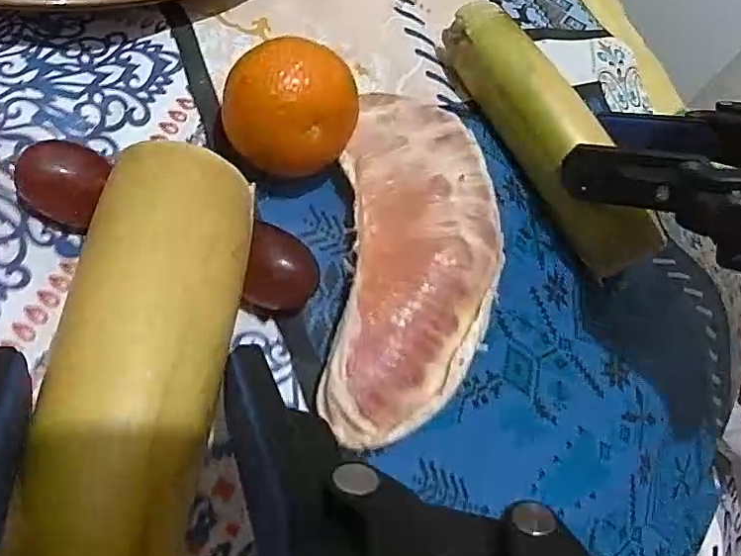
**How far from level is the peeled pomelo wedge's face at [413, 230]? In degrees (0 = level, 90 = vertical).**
21°

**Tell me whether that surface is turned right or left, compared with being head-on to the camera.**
right

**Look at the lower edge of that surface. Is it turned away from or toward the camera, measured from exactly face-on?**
toward the camera

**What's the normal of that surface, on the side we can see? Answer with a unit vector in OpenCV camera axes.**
x=0.13, y=-0.45, z=-0.88

